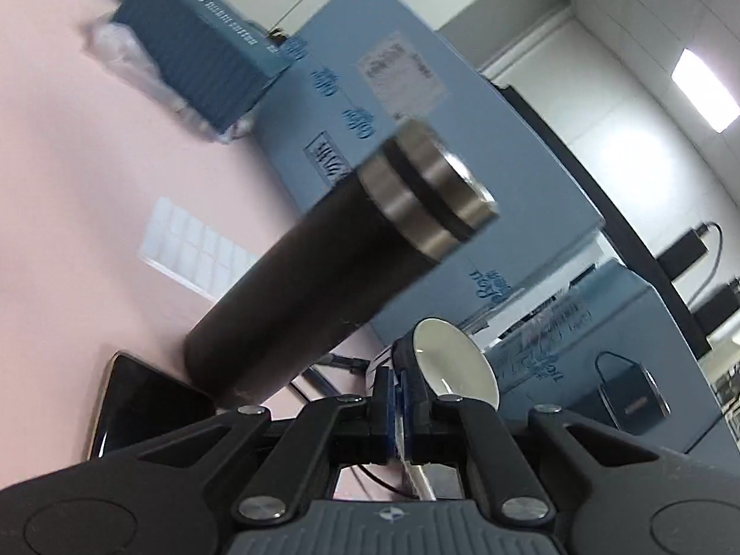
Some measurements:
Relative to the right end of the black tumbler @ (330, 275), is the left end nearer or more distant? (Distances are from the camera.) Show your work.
Ends: left (199, 390); right (465, 163)
Axis, right to left (right, down, forward): (-0.73, 0.60, 0.32)
Result: more distant
